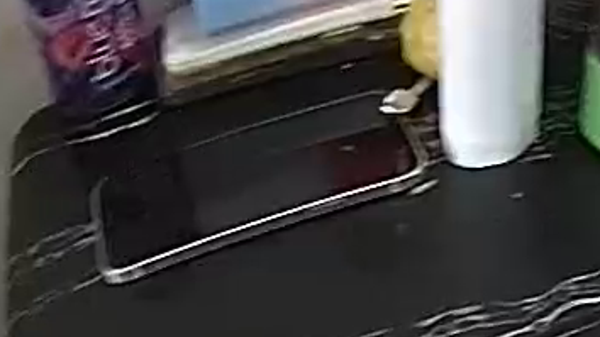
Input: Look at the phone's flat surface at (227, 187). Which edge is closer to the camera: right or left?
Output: right
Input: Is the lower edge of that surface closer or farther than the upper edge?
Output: closer
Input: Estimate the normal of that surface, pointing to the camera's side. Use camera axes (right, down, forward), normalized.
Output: x=-0.18, y=-0.78, z=-0.60
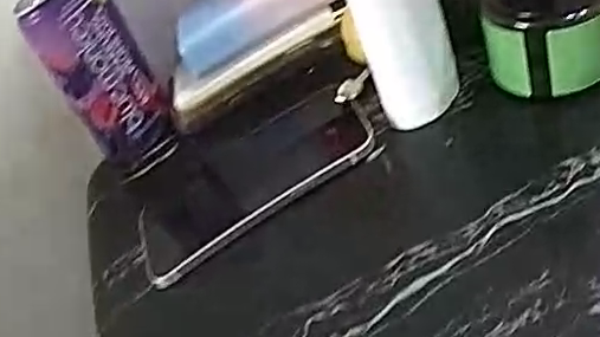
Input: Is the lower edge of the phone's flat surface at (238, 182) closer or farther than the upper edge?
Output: closer
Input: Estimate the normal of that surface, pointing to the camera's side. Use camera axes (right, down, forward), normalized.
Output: x=-0.41, y=-0.67, z=-0.62
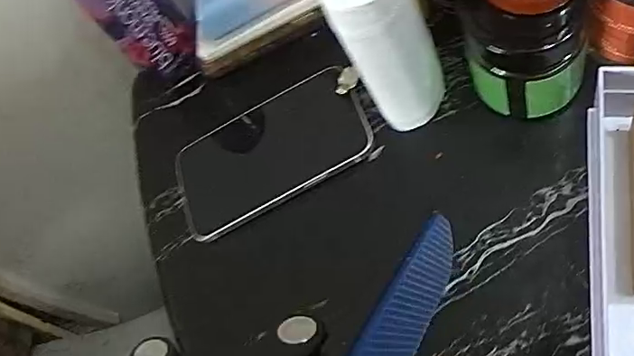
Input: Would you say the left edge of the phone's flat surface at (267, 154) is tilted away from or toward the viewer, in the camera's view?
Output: away
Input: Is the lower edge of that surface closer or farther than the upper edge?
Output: closer
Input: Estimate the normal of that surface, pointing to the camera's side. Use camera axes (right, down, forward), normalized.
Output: x=-0.39, y=-0.33, z=-0.86
